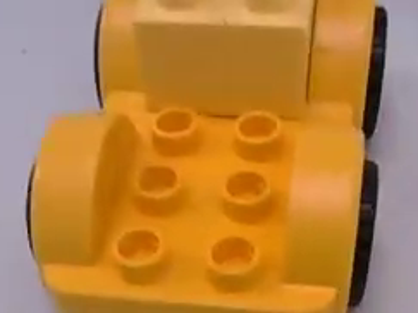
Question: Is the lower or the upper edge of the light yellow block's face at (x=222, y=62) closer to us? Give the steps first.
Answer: Normal (right, down, forward): x=-0.17, y=0.59, z=-0.79
Result: upper

